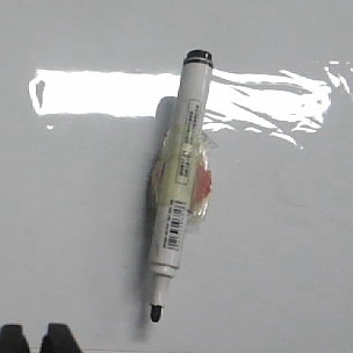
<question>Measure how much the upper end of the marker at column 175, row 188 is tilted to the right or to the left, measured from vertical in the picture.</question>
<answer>9 degrees right</answer>
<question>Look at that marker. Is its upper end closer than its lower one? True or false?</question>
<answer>false</answer>
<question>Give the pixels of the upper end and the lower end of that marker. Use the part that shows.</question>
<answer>column 198, row 50 and column 153, row 321</answer>
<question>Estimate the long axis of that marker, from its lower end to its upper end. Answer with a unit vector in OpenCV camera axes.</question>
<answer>[0.15, -0.95, 0.26]</answer>
